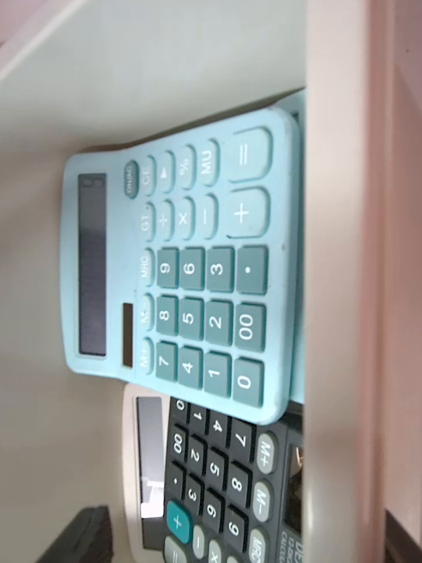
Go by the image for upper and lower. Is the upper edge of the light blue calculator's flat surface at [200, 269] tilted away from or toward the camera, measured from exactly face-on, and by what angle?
0 degrees
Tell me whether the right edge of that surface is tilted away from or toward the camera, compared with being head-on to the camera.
toward
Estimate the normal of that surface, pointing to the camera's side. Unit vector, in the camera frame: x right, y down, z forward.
x=-0.69, y=0.02, z=-0.73
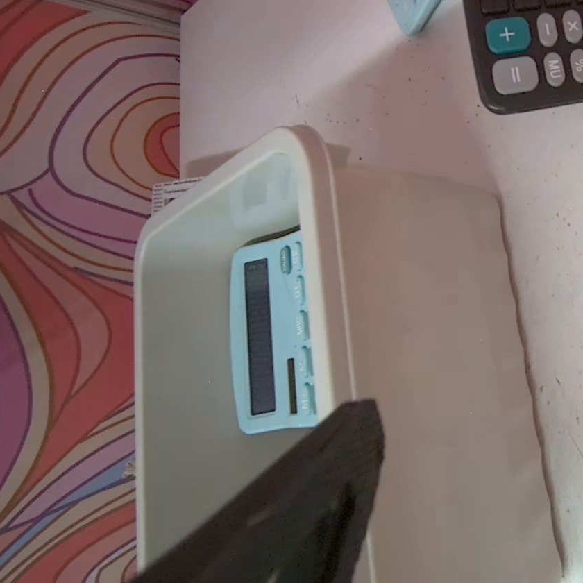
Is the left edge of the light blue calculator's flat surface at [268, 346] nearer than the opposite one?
no
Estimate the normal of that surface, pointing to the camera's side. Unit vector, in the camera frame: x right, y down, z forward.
x=-0.73, y=0.06, z=-0.68
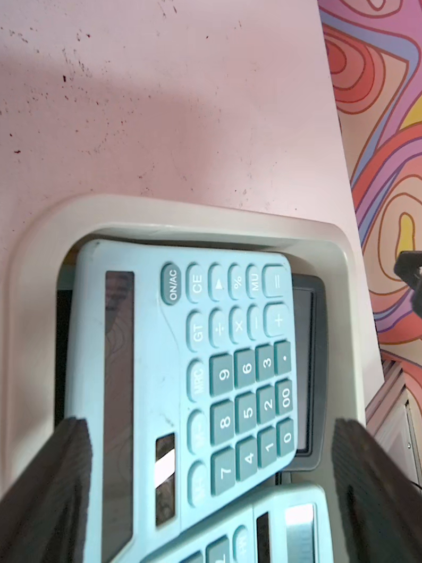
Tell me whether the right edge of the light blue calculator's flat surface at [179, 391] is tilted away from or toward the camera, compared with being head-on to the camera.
away
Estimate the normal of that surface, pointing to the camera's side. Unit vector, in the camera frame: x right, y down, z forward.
x=0.67, y=0.00, z=-0.75
